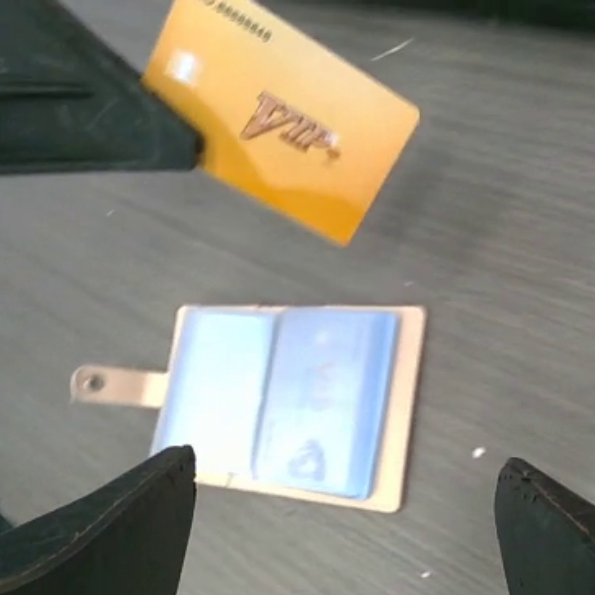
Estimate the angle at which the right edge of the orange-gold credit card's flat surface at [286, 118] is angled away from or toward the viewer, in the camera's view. Toward by 5 deg.
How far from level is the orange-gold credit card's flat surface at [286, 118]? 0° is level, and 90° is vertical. 44 deg.
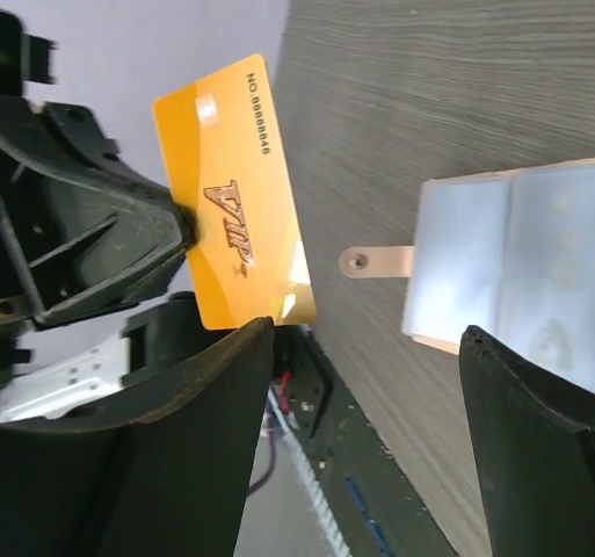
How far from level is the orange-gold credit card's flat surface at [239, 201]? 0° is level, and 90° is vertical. 34 deg.
